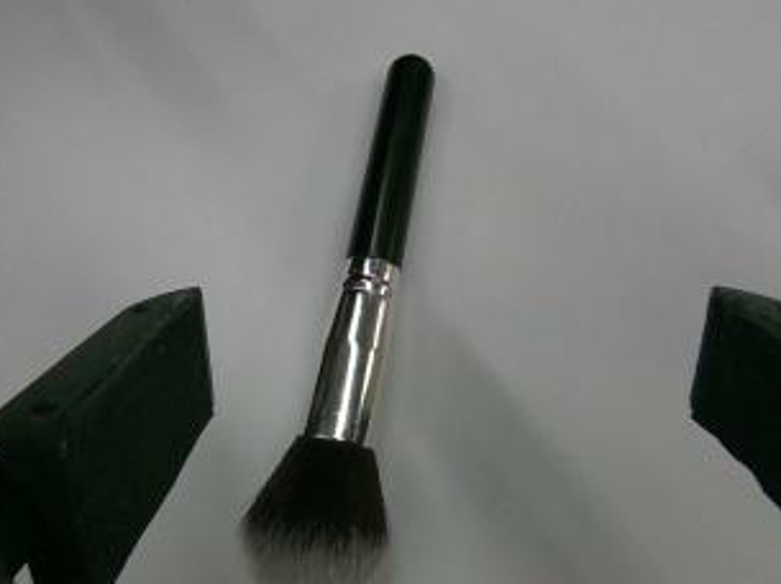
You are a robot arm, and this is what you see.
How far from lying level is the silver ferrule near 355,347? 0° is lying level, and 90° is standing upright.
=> 2°
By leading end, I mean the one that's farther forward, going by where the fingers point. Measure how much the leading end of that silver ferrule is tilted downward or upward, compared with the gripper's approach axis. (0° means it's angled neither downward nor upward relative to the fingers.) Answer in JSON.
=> {"direction": "up", "degrees": 48}
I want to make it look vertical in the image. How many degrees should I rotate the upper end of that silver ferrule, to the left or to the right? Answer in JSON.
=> {"turn": "left", "degrees": 12}
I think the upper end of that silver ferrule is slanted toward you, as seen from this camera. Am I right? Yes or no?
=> no
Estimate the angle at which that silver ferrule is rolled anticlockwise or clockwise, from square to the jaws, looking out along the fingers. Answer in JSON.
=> {"direction": "clockwise", "degrees": 12}
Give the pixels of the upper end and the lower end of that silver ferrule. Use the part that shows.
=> 374,258 and 336,440
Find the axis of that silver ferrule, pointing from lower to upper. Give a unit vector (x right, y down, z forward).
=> x=0.17, y=-0.91, z=0.38
